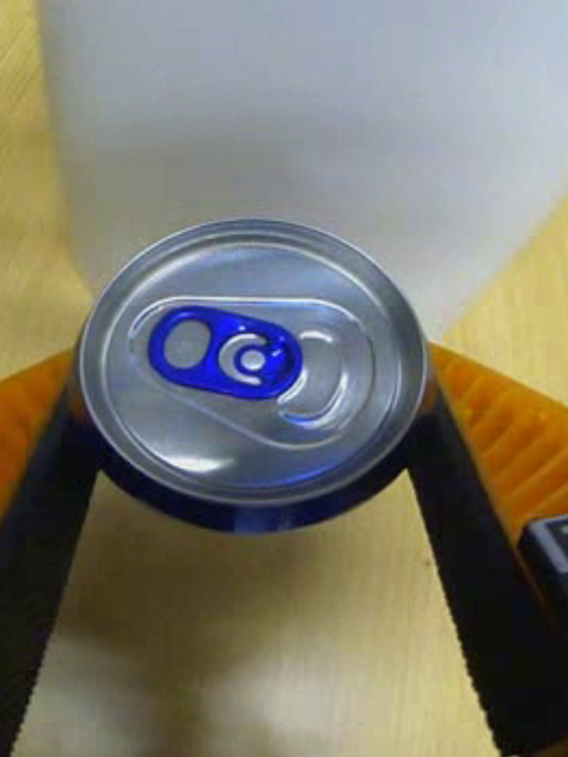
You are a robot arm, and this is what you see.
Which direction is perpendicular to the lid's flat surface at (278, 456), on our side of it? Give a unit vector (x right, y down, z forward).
x=0.08, y=-0.13, z=-0.99
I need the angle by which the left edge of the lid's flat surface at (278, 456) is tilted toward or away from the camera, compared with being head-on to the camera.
Toward by 4 degrees
